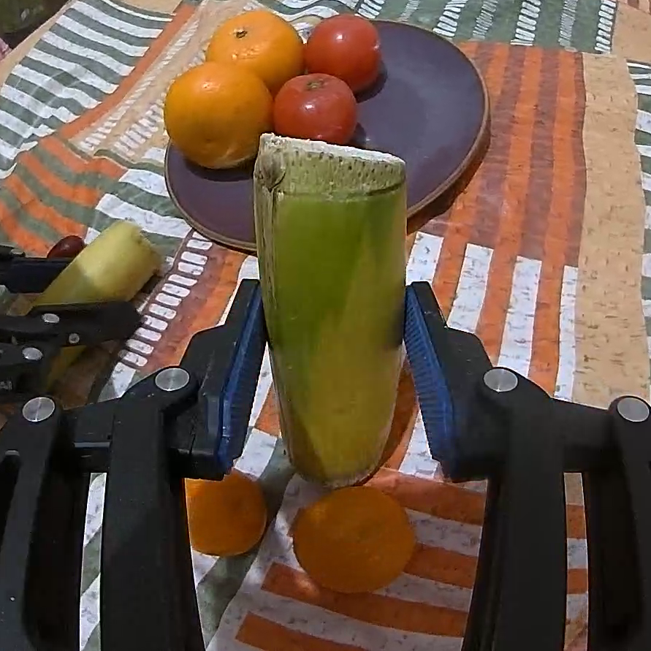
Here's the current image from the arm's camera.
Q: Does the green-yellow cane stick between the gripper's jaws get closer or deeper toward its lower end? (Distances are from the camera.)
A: Deeper
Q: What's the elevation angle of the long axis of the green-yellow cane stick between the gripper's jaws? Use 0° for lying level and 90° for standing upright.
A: 53°
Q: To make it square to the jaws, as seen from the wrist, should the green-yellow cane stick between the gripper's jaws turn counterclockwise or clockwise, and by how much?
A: Turn it 2° clockwise
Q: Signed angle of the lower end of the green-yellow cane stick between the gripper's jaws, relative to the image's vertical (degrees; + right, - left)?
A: 1
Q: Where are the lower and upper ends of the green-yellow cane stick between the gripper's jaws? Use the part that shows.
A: (338, 487) and (329, 132)
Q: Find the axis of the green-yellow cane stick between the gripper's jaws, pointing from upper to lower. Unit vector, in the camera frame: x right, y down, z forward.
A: (0.03, 0.82, 0.58)
